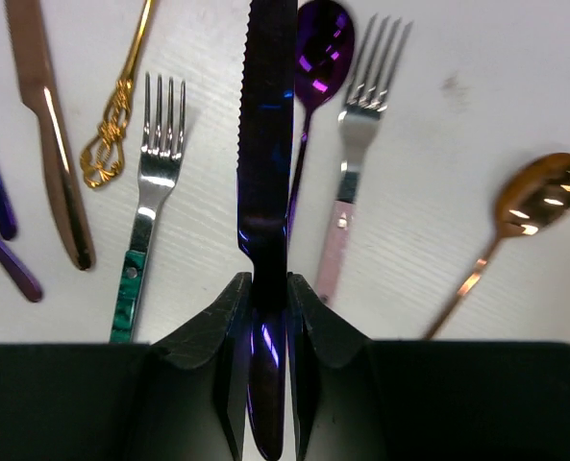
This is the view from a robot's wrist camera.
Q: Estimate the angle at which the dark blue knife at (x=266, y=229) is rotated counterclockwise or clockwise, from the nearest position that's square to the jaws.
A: 0°.
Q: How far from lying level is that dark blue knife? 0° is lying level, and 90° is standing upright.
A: 7°.
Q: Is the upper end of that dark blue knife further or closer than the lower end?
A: Closer.
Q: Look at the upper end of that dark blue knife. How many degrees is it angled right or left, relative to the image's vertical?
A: 1° left.
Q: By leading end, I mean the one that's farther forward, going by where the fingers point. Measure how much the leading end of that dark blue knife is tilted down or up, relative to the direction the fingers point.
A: 53° up.
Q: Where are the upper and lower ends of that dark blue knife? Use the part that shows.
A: (x=263, y=0) and (x=269, y=459)
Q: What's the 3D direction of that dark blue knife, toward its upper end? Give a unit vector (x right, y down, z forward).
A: [0.00, -0.98, -0.20]
